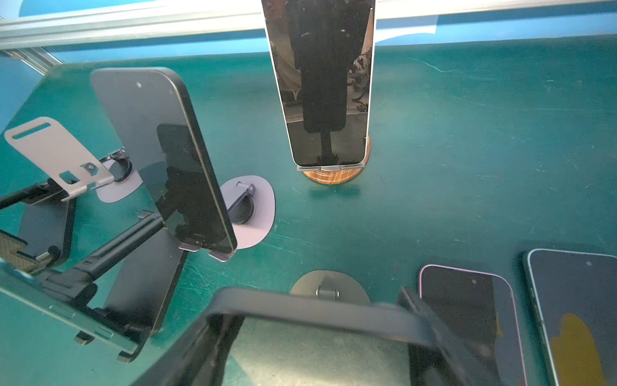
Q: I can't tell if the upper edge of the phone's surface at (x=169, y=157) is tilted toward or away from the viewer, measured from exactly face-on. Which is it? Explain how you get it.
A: Normal (right, down, forward): (-0.28, 0.59, -0.76)
Result: Toward.
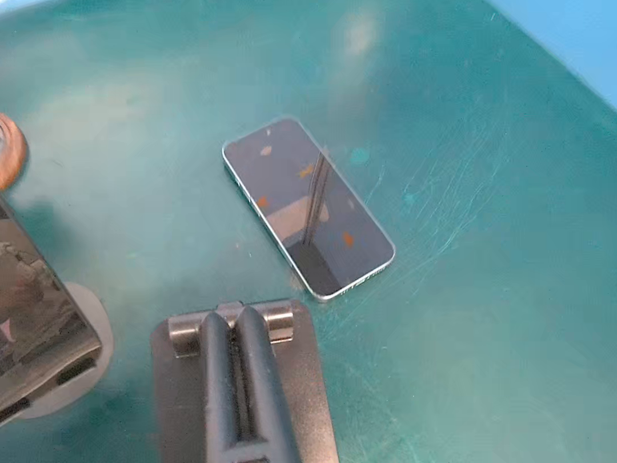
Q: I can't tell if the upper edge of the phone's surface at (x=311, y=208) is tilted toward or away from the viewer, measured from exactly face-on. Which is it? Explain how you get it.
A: Normal (right, down, forward): (0.11, -0.56, -0.82)
Result: Away.
